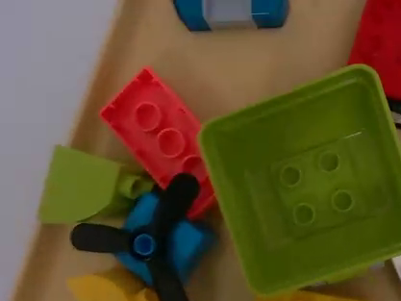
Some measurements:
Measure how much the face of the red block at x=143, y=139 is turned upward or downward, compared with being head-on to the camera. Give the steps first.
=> Normal (right, down, forward): x=-0.36, y=-0.22, z=-0.91
Result: 15 degrees upward
